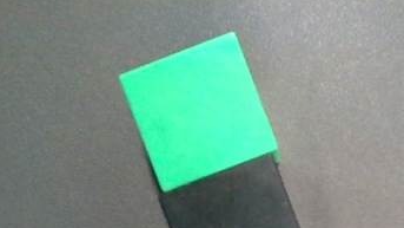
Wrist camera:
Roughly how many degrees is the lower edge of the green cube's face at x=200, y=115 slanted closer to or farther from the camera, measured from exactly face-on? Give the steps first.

Normal (right, down, forward): (-0.14, -0.24, -0.96)
Result: 14 degrees closer to the camera

